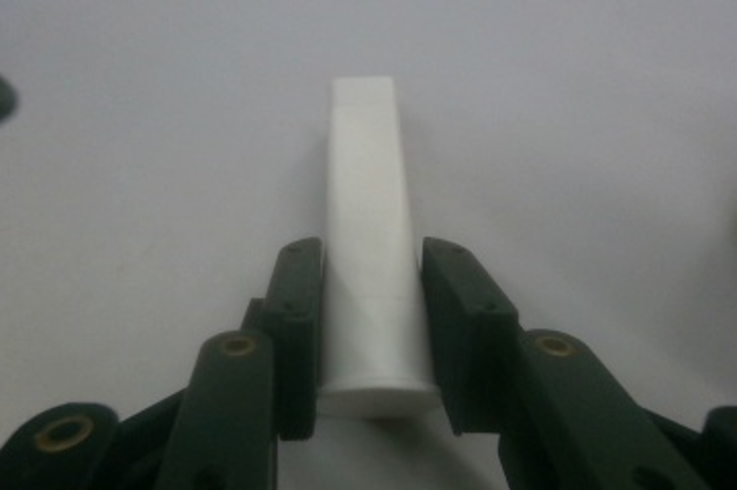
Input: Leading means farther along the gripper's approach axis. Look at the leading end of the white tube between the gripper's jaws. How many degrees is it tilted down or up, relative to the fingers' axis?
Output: 41° up
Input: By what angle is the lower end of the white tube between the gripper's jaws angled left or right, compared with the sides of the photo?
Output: 4° right
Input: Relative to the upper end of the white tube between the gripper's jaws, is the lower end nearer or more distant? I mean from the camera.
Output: nearer
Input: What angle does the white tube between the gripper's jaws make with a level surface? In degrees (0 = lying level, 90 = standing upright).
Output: 1°
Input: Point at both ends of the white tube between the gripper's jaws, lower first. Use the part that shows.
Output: (383, 416) and (357, 78)
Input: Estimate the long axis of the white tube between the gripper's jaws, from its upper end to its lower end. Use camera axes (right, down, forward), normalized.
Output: x=0.06, y=0.86, z=-0.51
